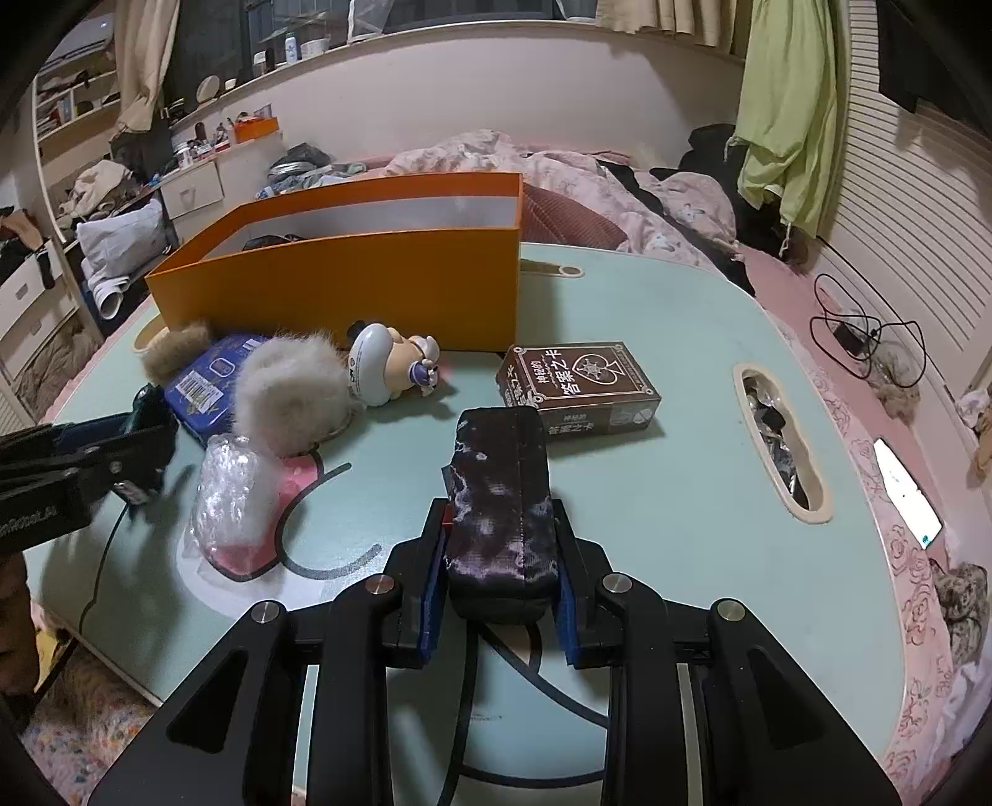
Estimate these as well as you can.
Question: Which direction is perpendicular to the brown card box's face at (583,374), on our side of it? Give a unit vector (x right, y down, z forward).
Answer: [0.07, -0.68, -0.73]

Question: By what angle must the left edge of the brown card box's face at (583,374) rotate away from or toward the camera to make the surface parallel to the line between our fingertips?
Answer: Turn it 3 deg away from the camera.

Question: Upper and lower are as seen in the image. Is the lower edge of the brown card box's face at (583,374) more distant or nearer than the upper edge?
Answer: Nearer.

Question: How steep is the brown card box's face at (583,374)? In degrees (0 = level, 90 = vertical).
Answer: 4 deg.

